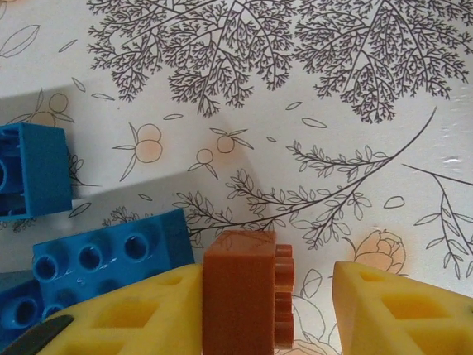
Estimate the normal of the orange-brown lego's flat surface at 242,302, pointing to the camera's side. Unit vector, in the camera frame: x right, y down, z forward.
[-0.15, 0.06, -0.99]
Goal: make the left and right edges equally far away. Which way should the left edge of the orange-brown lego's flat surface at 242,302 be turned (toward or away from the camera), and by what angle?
Turn it toward the camera by 8°.
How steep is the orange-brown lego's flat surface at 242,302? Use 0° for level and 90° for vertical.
5°.
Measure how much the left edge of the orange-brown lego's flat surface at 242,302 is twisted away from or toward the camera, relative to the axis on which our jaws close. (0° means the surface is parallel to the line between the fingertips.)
Away by 3°.
